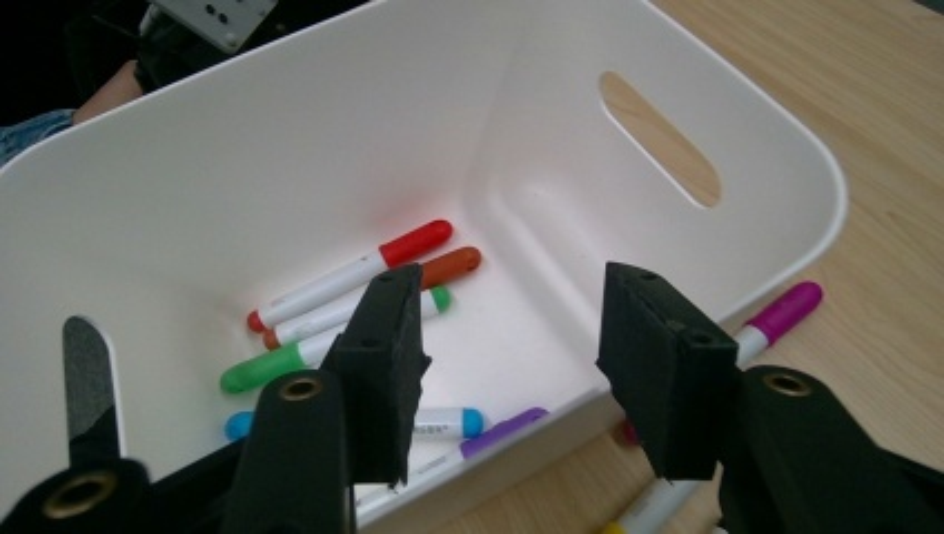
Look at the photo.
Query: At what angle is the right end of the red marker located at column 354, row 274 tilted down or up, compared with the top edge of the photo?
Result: up by 26°
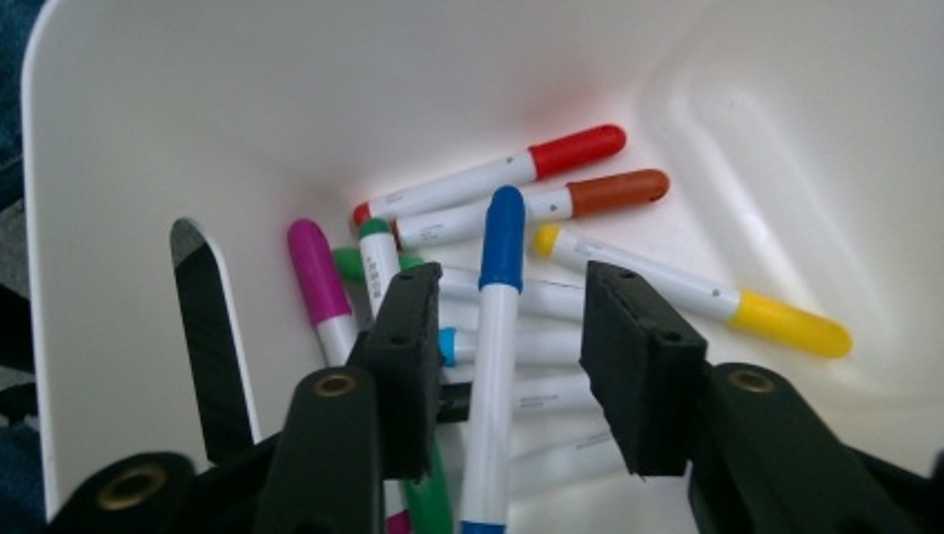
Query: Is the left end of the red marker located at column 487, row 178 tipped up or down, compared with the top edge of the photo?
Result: down
